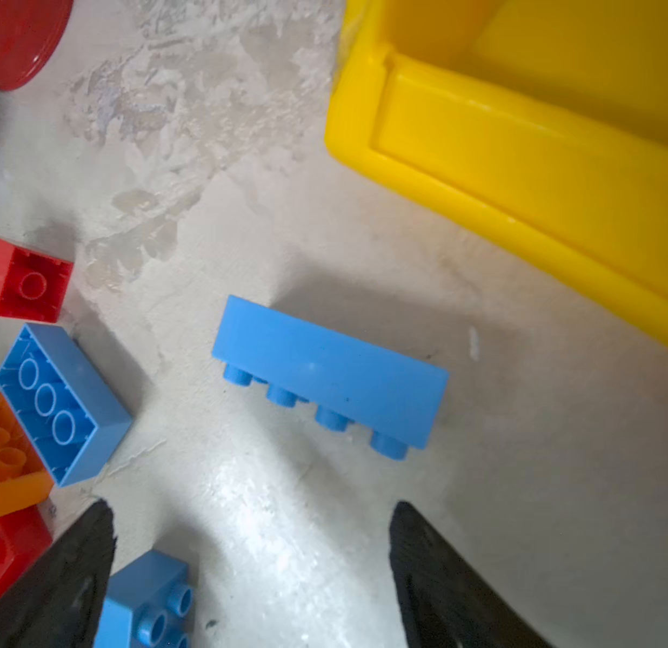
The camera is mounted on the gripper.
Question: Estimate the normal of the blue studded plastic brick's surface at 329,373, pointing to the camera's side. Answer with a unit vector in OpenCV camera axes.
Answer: [-0.18, -0.18, -0.97]

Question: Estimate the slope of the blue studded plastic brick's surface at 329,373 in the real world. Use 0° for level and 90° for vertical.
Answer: 4°

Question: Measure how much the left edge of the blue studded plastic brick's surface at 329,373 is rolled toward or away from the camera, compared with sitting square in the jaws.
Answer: 23° away

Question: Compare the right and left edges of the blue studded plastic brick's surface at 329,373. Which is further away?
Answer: Left

